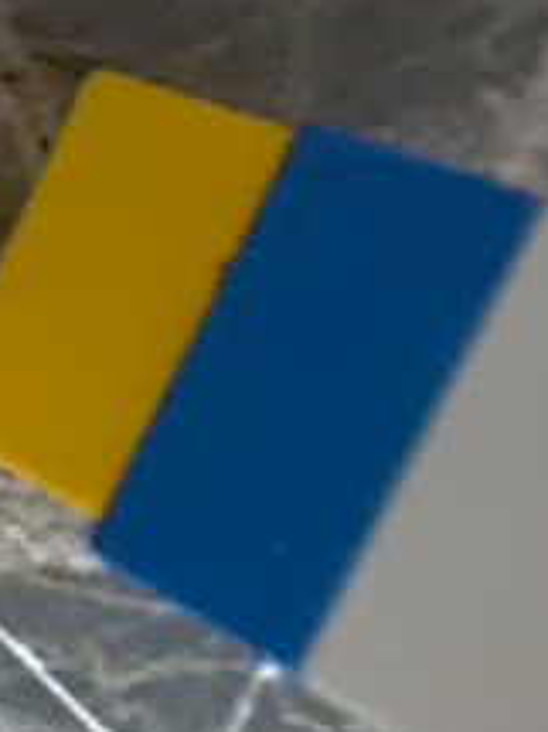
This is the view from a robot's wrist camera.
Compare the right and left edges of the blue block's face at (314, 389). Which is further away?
the left edge
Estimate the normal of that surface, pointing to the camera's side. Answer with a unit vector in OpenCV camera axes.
x=-0.63, y=-0.32, z=-0.71
